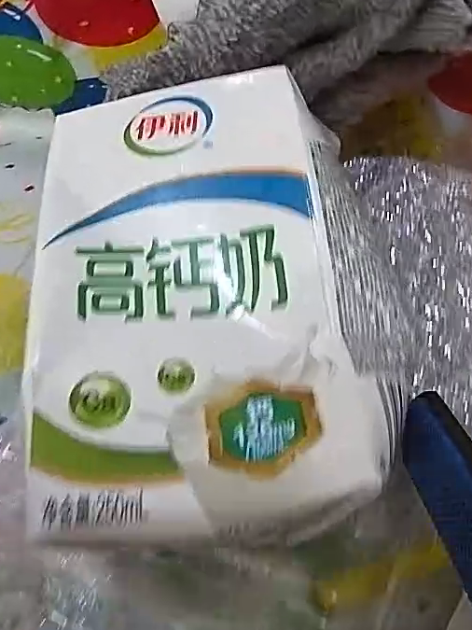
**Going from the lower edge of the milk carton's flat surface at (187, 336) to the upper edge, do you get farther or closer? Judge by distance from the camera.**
Farther.

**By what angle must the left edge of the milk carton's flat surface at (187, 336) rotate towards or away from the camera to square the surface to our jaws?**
Turn it towards the camera by 11 degrees.

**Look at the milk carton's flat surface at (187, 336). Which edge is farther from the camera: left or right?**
Left.

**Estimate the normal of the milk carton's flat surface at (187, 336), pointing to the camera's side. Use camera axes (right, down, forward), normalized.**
[-0.11, -0.40, -0.91]

